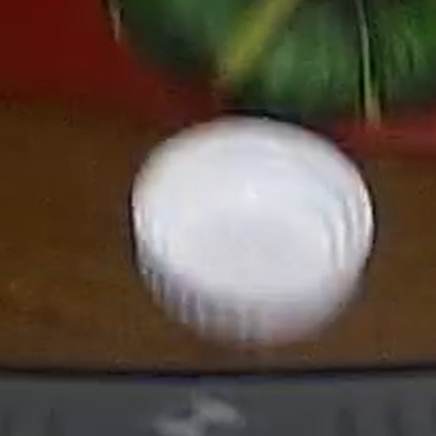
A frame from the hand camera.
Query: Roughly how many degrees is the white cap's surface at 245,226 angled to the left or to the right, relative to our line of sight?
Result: Right by 2 degrees.
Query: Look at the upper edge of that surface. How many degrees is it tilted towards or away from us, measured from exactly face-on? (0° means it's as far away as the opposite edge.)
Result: Away by 36 degrees.
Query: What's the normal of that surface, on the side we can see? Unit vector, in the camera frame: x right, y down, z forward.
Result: (0.01, -0.59, -0.81)
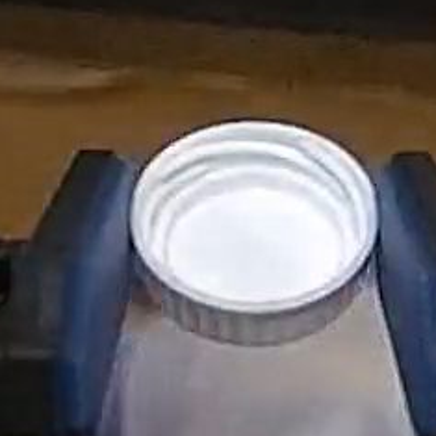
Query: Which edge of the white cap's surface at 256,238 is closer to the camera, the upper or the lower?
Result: Lower.
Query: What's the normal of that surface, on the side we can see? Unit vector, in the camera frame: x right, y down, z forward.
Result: (-0.02, -0.42, -0.91)
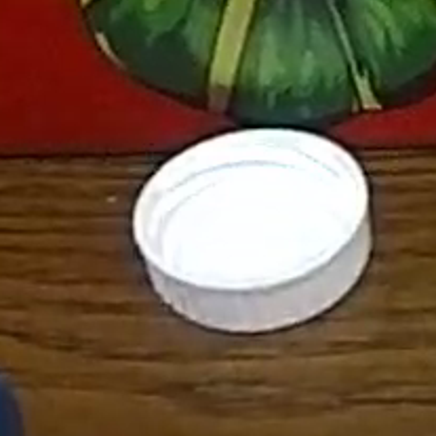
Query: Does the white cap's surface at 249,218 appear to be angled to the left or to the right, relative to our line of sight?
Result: Left.
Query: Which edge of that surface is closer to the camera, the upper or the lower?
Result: Lower.
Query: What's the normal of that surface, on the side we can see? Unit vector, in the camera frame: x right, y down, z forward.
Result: (-0.20, -0.70, -0.69)
